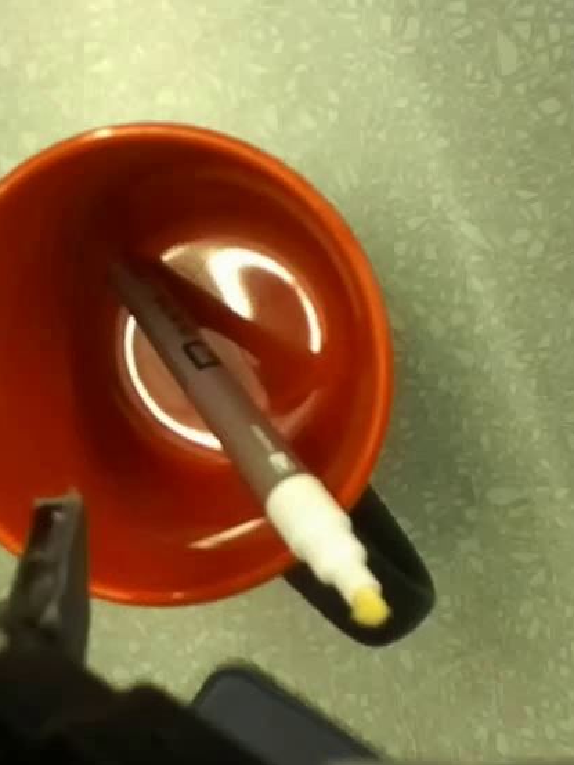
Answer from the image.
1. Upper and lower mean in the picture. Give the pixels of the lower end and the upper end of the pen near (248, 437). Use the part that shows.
(383, 621) and (117, 259)
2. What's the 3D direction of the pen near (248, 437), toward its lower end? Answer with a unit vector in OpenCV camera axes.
[0.43, 0.50, -0.75]
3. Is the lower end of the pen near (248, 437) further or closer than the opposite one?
closer
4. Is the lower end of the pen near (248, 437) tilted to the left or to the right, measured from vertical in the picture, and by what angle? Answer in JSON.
{"direction": "right", "degrees": 36}
